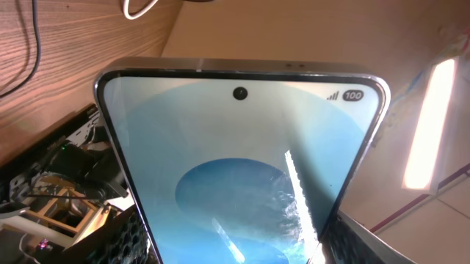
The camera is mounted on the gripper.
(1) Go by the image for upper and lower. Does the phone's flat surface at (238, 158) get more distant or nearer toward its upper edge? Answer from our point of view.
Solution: nearer
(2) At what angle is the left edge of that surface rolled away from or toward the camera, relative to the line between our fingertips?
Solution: 0 deg
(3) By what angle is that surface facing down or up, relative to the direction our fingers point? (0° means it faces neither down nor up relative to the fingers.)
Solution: down by 5 deg
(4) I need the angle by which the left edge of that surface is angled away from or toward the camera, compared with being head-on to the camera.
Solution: 0 deg
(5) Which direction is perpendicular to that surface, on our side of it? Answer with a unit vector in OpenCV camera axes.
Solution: [-0.01, 0.51, -0.86]
